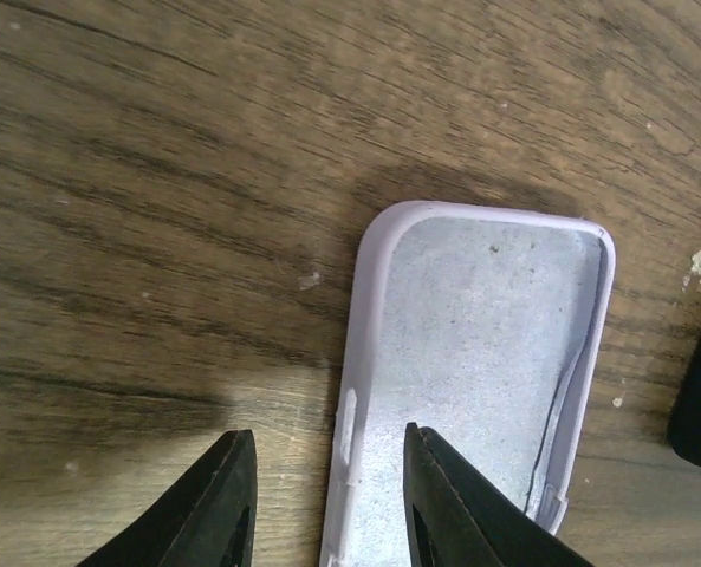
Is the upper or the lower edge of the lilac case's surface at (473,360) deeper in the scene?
The lower edge.
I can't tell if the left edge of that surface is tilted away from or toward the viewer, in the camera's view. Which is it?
Toward the viewer.
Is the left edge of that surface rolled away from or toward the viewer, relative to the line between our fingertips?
Toward the viewer.
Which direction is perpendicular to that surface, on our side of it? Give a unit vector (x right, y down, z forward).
x=0.41, y=0.20, z=-0.89
